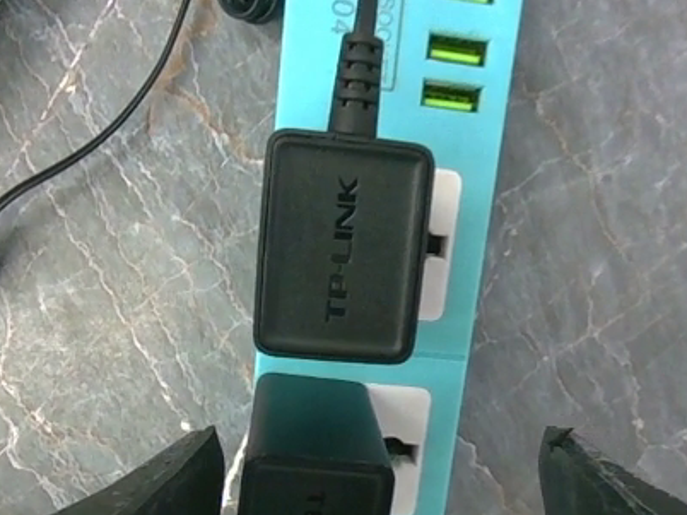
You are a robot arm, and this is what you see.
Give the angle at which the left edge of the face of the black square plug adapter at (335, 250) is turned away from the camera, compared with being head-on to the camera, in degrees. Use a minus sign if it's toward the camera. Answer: -5
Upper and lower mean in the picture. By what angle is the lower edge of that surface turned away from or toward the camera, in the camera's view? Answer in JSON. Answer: {"direction": "away", "degrees": 5}
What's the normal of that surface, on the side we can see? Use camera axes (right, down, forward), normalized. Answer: x=0.10, y=0.10, z=-0.99
